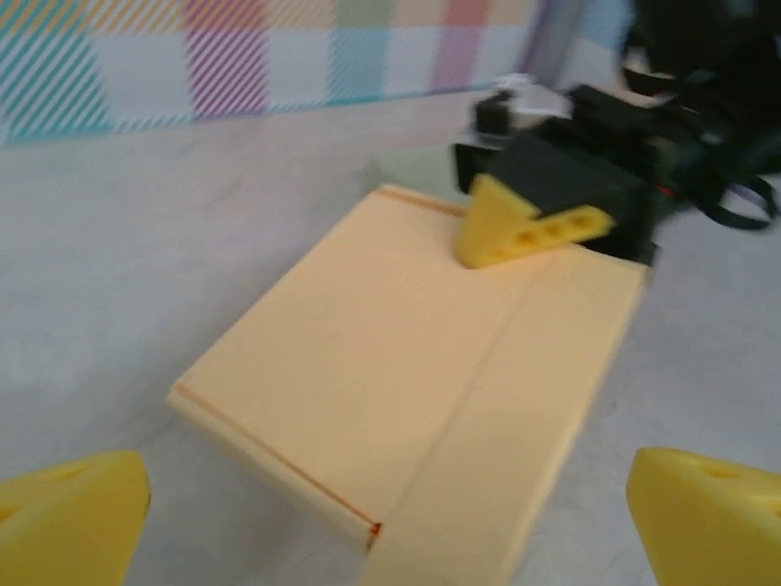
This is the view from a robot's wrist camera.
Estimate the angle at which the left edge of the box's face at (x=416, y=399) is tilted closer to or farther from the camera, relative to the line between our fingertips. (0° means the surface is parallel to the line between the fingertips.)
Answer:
7 degrees farther
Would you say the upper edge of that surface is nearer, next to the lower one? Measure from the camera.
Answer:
No
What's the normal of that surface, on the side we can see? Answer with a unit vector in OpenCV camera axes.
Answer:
x=-0.13, y=-0.67, z=-0.74
